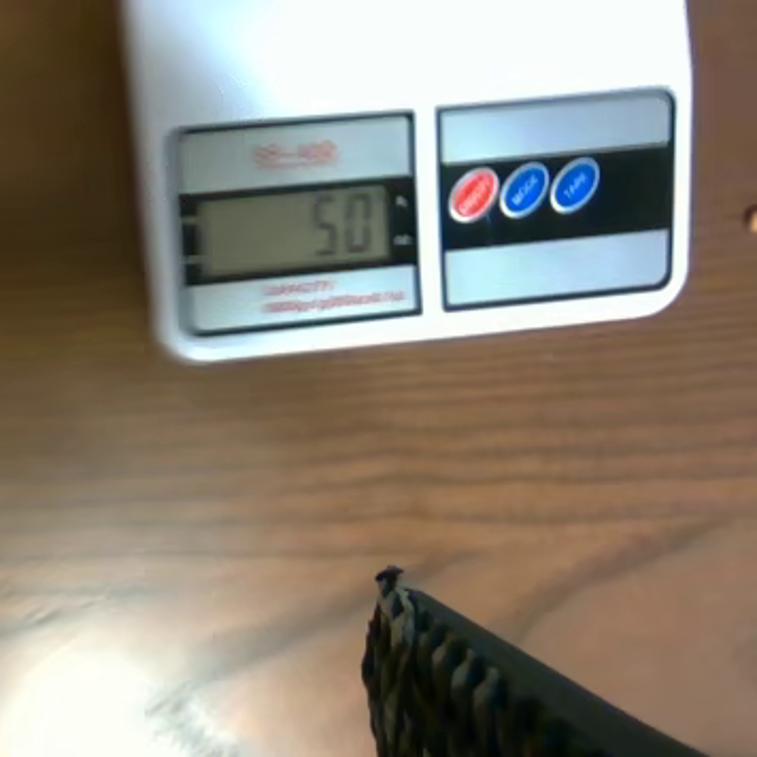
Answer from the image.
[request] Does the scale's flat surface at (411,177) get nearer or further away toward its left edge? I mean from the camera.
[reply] Nearer
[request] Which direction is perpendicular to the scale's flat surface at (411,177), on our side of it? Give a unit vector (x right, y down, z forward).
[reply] (0.44, 0.10, -0.89)
